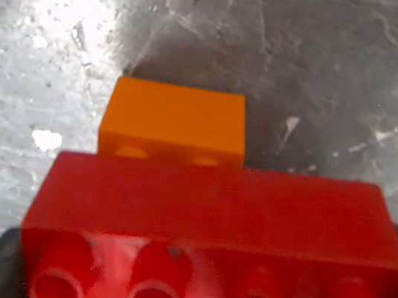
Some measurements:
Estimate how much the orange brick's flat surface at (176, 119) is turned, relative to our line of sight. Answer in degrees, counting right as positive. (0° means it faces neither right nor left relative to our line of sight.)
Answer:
8
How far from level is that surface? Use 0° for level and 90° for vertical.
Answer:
90 degrees
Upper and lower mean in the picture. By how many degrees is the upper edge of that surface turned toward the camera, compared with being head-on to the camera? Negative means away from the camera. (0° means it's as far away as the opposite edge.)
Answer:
-53
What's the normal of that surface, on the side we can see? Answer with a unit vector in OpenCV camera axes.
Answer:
(0.11, -0.77, -0.63)
